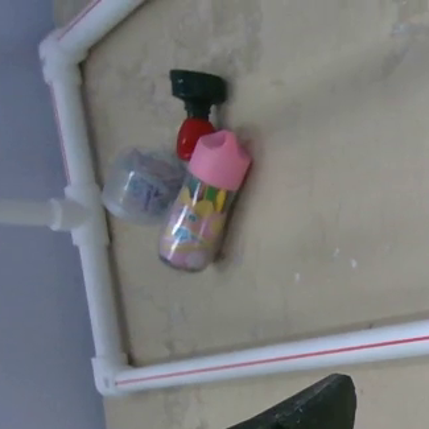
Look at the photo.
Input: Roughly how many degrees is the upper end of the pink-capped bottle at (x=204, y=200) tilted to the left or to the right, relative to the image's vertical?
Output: 20° right
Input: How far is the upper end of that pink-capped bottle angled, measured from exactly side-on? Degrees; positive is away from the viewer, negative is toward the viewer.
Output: -25
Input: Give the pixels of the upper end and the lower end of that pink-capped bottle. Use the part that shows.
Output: (x=229, y=131) and (x=180, y=269)
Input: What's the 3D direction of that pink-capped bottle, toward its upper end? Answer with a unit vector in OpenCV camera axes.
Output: [0.31, -0.85, -0.43]
